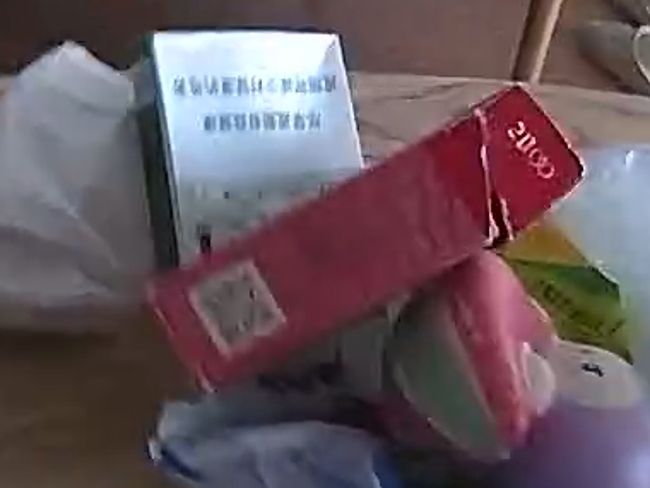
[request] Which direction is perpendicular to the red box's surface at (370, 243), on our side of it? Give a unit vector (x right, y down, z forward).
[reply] (0.08, -0.23, -0.97)
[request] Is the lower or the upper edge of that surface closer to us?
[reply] The lower edge
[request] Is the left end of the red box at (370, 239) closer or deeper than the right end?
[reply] Closer
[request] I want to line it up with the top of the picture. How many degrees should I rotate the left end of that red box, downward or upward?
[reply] Turn it upward by 29 deg
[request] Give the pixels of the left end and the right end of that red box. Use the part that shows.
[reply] (174, 350) and (565, 131)
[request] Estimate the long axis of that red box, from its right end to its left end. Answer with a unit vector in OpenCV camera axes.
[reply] (-0.85, 0.49, -0.18)
